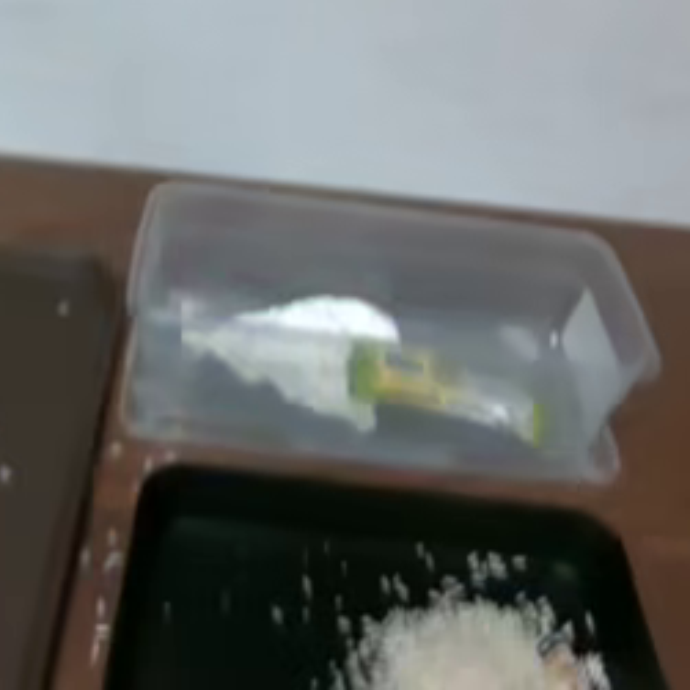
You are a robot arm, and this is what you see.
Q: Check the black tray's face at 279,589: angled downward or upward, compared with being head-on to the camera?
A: Up.
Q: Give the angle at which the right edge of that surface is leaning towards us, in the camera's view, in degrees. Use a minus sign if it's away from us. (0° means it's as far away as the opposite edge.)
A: -9
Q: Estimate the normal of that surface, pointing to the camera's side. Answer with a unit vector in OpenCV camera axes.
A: x=0.17, y=-0.70, z=-0.69
